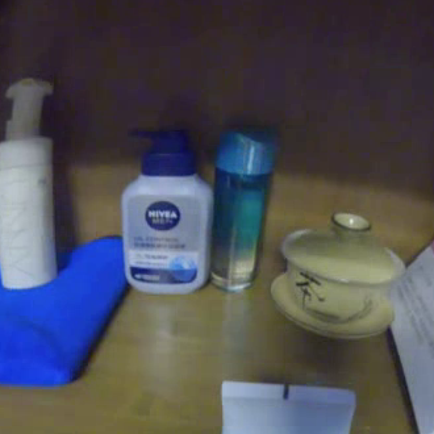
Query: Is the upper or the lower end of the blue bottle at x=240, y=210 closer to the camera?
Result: The upper end.
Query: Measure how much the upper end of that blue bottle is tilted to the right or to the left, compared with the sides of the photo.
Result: 5° to the right.
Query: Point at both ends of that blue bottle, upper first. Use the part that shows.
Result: x=248, y=131 and x=233, y=291
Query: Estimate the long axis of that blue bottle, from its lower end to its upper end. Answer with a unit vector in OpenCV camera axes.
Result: (0.04, -0.92, -0.38)
